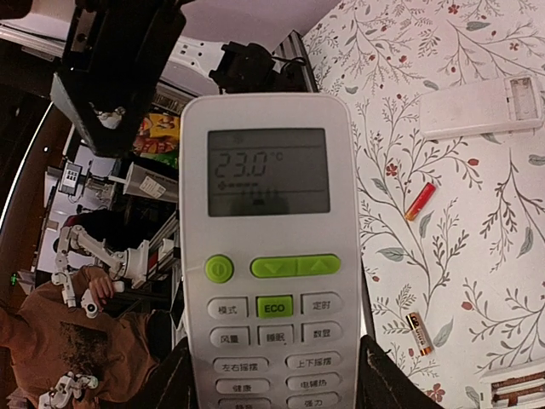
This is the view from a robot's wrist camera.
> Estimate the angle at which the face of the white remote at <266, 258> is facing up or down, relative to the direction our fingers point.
up by 28°
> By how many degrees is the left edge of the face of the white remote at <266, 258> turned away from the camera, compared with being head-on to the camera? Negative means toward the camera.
1
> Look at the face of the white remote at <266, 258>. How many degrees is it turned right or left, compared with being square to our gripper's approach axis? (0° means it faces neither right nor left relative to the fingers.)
right by 1°
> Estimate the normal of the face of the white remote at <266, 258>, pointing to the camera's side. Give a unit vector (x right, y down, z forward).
x=0.00, y=-0.05, z=-1.00
